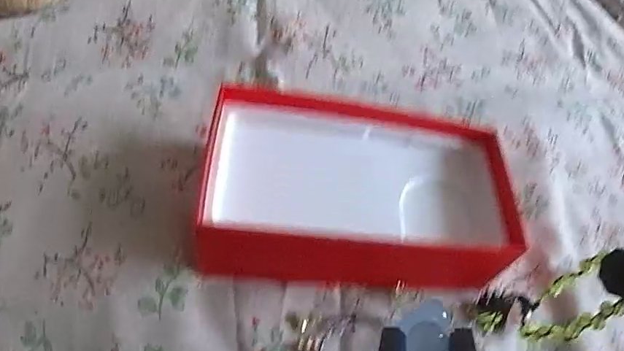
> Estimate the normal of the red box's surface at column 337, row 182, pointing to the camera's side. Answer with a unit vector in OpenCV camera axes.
x=0.20, y=-0.56, z=-0.80
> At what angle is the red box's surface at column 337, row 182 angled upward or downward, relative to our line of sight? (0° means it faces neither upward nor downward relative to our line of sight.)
up by 34 degrees
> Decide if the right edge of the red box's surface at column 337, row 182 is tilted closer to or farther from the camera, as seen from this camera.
farther
